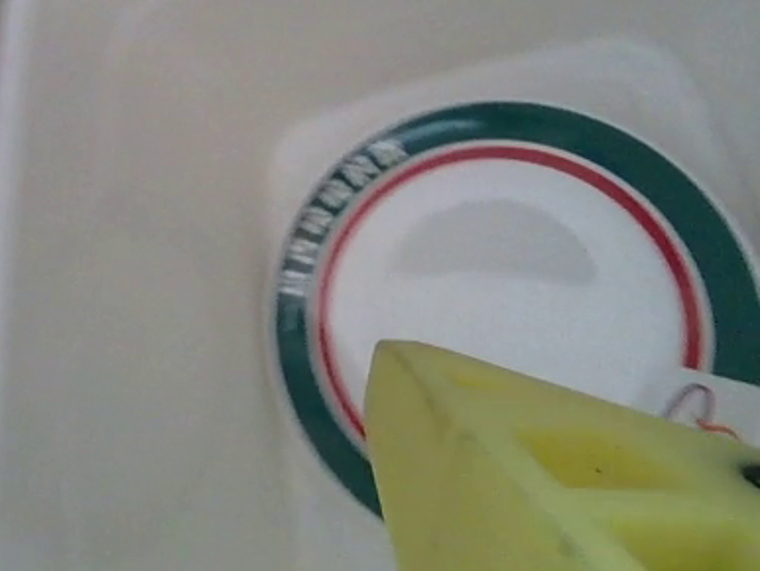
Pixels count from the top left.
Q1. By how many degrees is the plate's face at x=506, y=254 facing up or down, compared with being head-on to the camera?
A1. 15 deg up.

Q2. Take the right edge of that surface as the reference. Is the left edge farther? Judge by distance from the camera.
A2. Yep.

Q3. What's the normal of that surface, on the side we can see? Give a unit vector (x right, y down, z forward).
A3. x=-0.37, y=-0.21, z=-0.90

